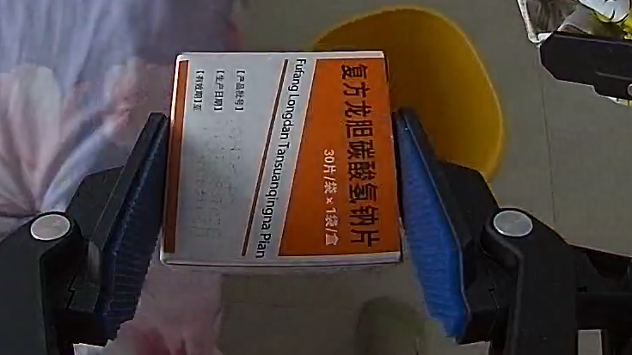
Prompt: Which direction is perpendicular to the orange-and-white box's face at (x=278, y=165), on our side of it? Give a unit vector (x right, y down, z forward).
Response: (0.00, -0.27, -0.96)

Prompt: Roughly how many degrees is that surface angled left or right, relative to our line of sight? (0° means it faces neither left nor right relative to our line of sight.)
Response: 4 degrees left

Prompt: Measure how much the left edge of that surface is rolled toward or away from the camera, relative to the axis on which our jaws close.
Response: 4 degrees away from the camera

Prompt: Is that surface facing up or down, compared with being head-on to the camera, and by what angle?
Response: 17 degrees up

